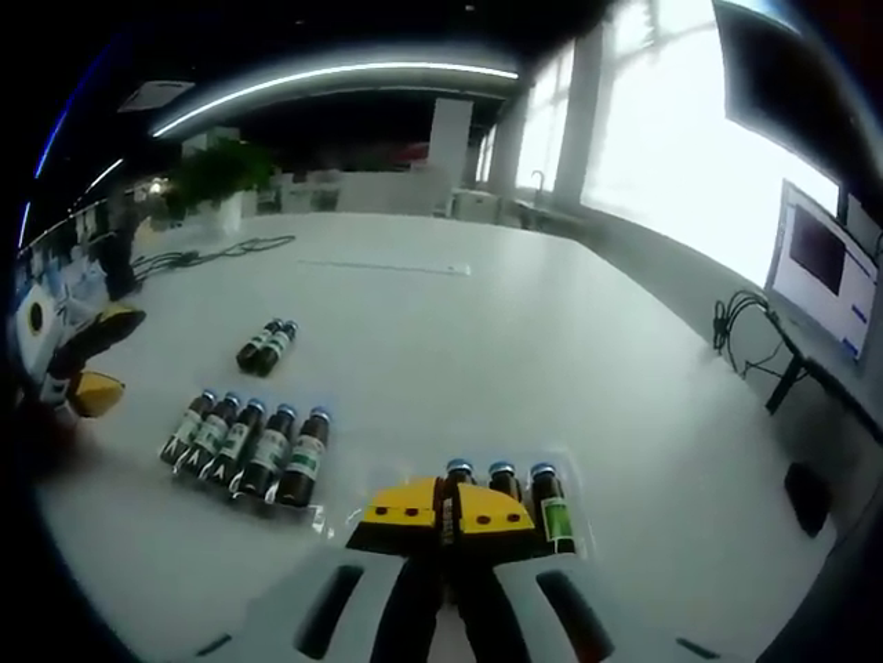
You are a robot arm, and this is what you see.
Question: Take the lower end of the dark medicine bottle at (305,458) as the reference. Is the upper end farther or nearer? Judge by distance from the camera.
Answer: Farther

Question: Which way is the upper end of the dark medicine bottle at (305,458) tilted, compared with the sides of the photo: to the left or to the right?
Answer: Right

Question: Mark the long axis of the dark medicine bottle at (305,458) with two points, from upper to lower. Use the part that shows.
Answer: (324,409) and (289,507)

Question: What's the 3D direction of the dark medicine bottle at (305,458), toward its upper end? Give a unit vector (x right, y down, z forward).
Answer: [-0.01, -0.47, 0.88]

